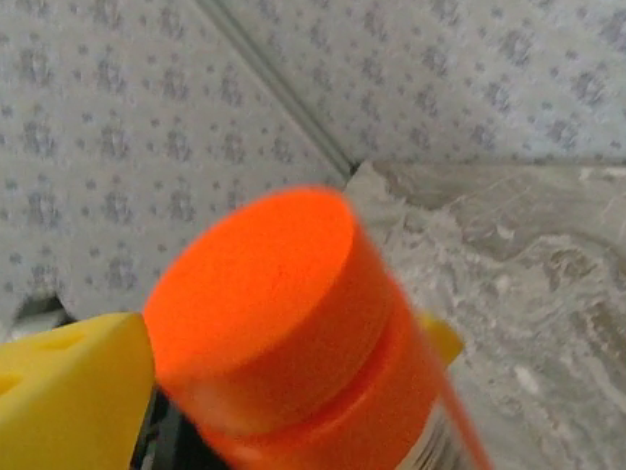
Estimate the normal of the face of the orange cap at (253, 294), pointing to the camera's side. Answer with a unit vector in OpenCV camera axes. [-0.45, -0.67, -0.59]
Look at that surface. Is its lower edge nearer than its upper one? Yes.
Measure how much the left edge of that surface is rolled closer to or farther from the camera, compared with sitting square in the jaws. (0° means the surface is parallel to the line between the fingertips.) Farther from the camera by 21 degrees.
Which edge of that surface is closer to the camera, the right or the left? The right edge.
